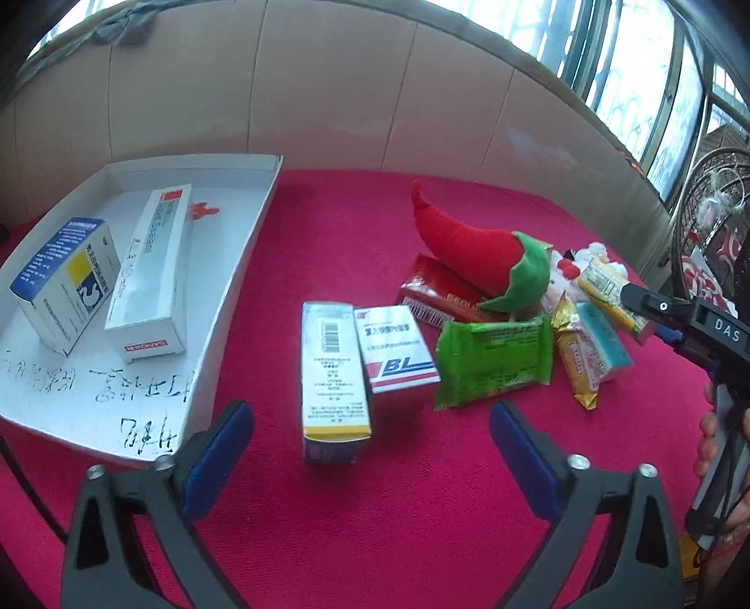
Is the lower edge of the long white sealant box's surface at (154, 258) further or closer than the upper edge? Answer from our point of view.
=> closer
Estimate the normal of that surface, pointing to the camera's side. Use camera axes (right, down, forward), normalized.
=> (0.23, -0.70, -0.68)
